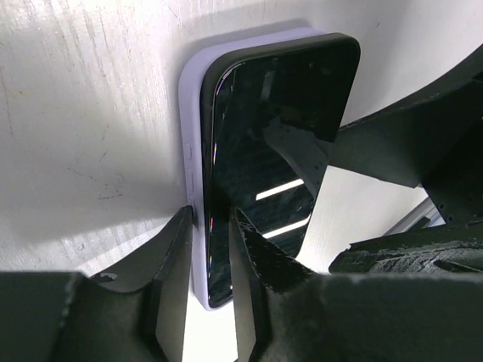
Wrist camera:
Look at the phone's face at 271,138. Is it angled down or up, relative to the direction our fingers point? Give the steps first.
Normal (right, down, forward): x=0.56, y=0.57, z=-0.61
Fingers: x=-0.05, y=-0.78, z=0.62
Result: Up

